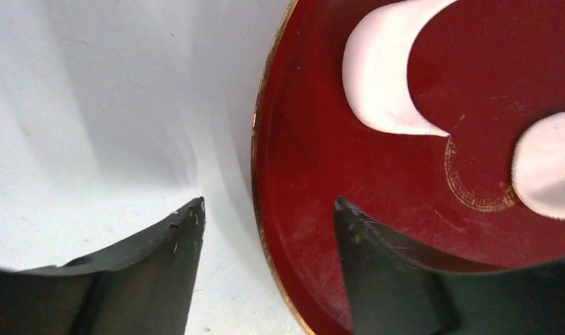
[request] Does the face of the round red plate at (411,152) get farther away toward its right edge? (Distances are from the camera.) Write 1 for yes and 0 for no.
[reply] 1
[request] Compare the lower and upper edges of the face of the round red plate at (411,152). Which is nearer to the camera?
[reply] Upper
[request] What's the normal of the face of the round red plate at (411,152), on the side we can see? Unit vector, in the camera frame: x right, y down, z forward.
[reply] (0.19, 0.16, -0.97)
